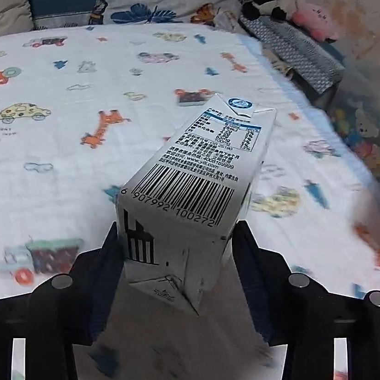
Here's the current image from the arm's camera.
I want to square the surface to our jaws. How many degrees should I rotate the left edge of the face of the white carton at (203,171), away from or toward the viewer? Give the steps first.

Normal (right, down, forward): x=0.12, y=-0.67, z=-0.73
Line between the fingertips: x=1.00, y=0.00, z=0.06
Result: Turn it 4° away from the viewer

